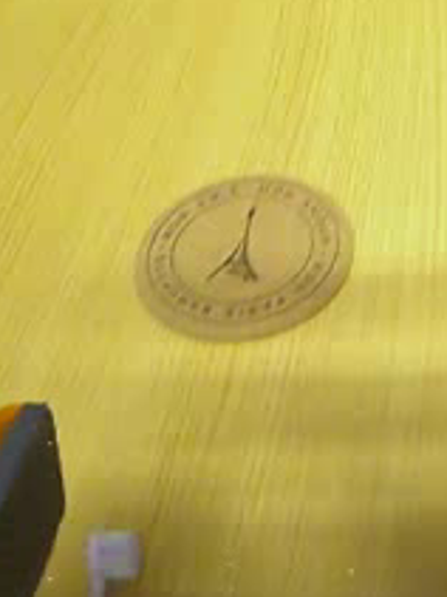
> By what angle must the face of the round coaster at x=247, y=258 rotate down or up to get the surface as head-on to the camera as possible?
Turn it down by 36°
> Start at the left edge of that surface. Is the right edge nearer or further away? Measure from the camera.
Nearer
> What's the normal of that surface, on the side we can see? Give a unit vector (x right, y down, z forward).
x=-0.25, y=-0.54, z=-0.81
